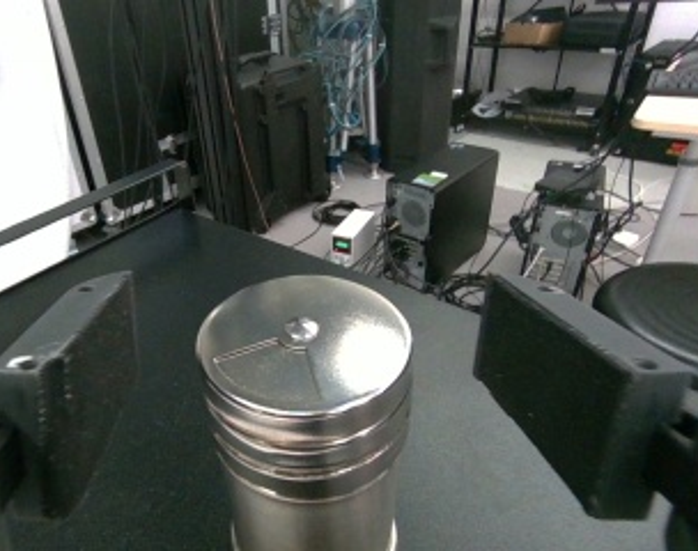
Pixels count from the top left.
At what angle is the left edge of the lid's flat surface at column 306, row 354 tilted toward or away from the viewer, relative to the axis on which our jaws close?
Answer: 6 degrees away from the viewer
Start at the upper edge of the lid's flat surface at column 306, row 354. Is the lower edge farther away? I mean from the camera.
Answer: no
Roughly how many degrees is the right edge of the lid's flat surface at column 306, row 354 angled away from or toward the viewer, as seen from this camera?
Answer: 4 degrees toward the viewer
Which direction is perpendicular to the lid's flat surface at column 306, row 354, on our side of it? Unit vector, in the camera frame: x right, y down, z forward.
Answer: (0.00, -0.83, -0.56)
